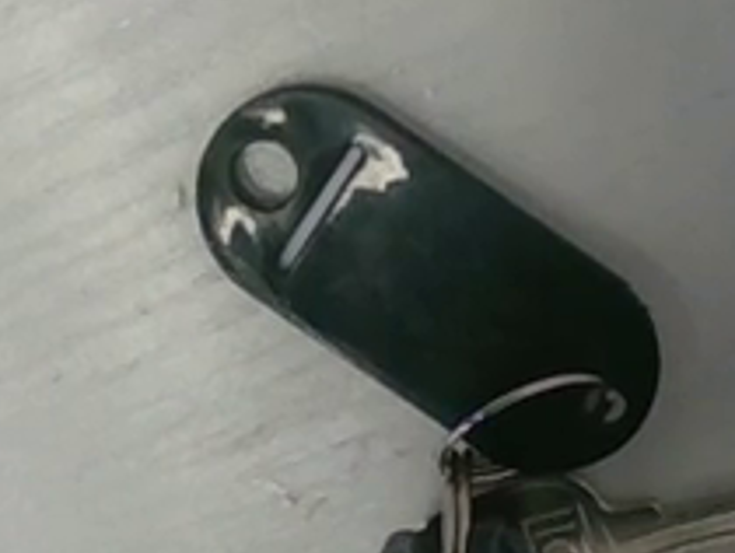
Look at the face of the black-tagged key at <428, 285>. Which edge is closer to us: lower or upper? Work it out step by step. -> Normal (right, down, forward): (-0.15, 0.28, -0.95)
Result: Upper
